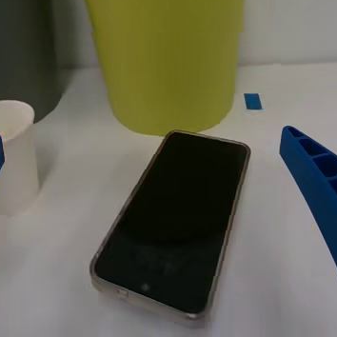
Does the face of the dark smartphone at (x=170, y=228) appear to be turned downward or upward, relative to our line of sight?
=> Upward.
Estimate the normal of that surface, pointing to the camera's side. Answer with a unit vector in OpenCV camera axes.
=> [-0.04, -0.75, -0.66]
